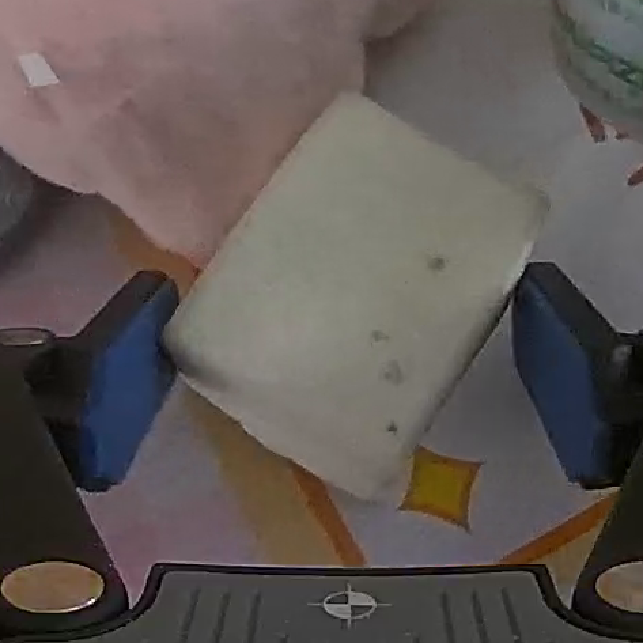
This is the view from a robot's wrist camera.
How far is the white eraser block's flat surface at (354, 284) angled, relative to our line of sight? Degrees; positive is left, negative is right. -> -4
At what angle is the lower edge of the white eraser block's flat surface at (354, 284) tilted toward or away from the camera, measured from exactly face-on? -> 18 deg toward
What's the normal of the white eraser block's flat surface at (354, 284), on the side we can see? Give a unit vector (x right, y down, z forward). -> [0.03, -0.27, -0.96]
